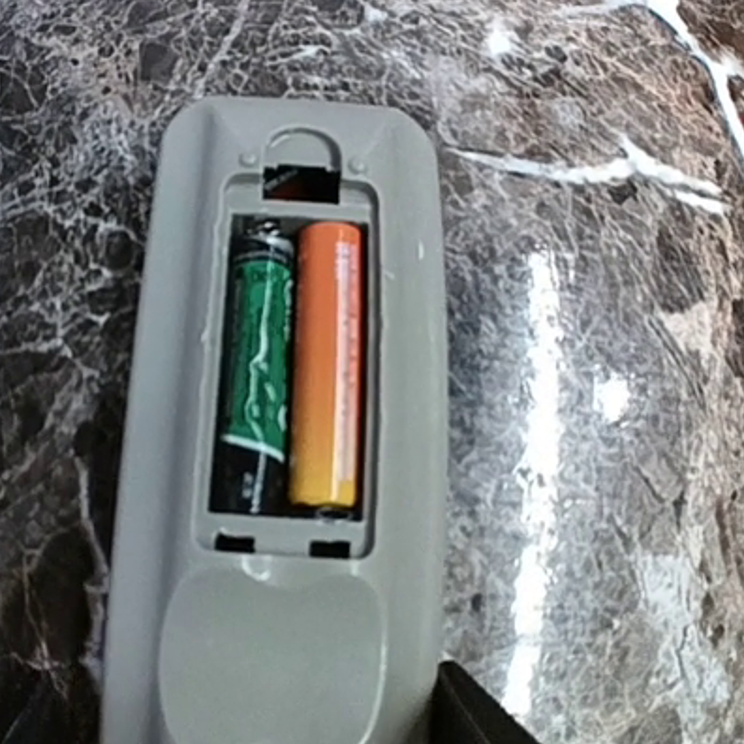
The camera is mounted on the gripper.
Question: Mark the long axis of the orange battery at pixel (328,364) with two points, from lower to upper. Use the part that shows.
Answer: (320,506) and (332,222)

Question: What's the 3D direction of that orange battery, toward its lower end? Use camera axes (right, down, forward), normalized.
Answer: x=-0.02, y=0.96, z=-0.27

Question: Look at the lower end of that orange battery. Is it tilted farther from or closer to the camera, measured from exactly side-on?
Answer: Closer

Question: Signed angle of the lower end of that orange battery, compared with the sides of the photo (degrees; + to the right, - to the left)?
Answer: -3

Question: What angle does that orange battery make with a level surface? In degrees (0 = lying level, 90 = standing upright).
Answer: 0°

